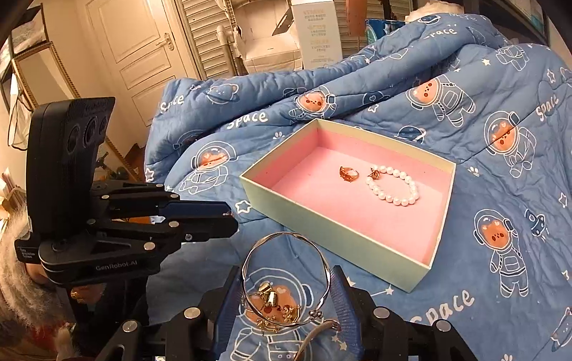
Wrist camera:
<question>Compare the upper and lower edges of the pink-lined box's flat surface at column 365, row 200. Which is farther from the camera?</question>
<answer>upper</answer>
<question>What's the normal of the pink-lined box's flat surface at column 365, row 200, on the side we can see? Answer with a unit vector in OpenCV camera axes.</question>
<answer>x=-0.17, y=-0.73, z=-0.67</answer>
